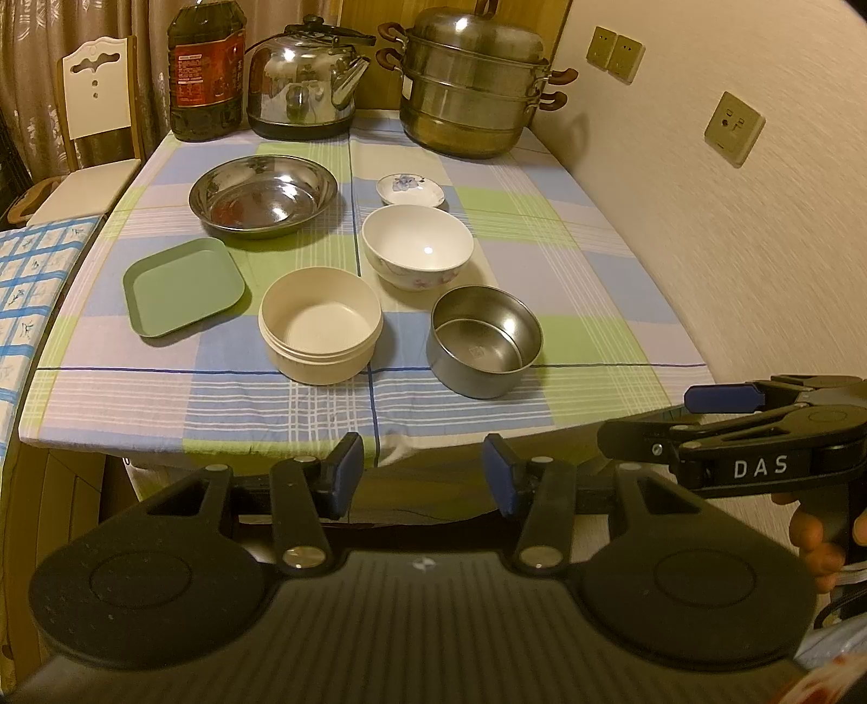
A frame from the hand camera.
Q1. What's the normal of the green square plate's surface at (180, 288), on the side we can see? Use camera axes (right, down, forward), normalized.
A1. x=0.22, y=-0.60, z=-0.77

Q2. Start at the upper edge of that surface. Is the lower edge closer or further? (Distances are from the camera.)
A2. Closer.

